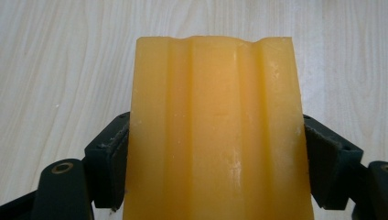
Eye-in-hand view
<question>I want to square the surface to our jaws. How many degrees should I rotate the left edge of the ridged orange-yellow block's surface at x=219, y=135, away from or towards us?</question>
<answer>Turn it 1 degree towards us.</answer>
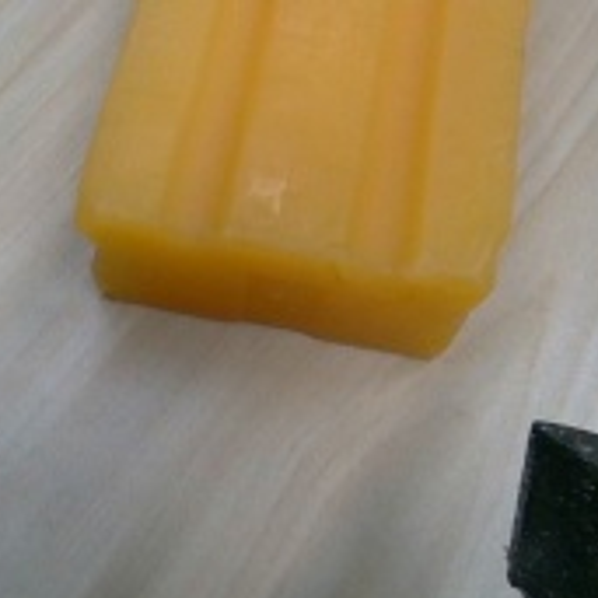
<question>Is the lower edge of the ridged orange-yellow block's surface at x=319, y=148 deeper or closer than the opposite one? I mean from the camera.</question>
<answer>Closer.</answer>
